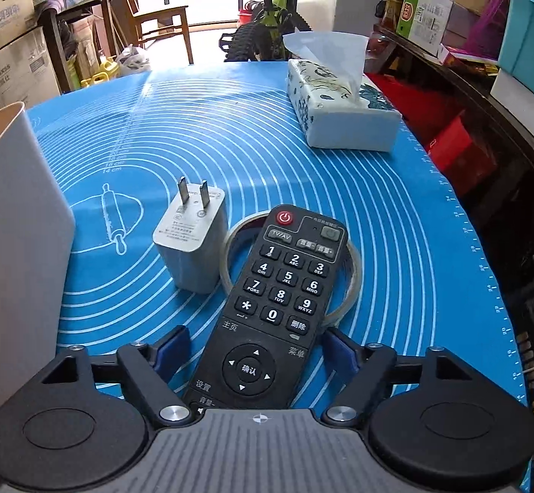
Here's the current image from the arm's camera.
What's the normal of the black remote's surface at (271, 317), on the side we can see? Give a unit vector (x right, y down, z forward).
[0.00, -0.47, -0.88]
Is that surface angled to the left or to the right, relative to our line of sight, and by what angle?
right by 1 deg
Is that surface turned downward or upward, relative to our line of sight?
up
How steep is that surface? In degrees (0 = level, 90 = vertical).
7 deg
